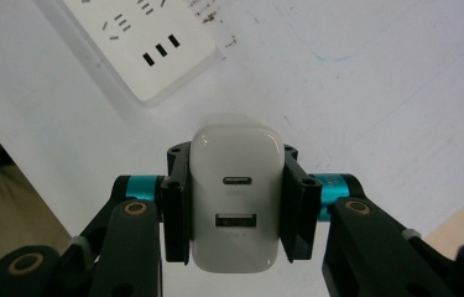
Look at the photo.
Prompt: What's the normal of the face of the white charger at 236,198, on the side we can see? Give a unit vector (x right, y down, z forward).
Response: [0.09, 0.22, -0.97]

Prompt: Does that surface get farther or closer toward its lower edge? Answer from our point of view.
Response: farther

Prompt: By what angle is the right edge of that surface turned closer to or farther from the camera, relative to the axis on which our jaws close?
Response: 1 degree closer

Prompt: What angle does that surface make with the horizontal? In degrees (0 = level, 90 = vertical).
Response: 15 degrees

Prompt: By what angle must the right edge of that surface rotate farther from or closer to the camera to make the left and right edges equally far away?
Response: turn it 7 degrees closer to the camera

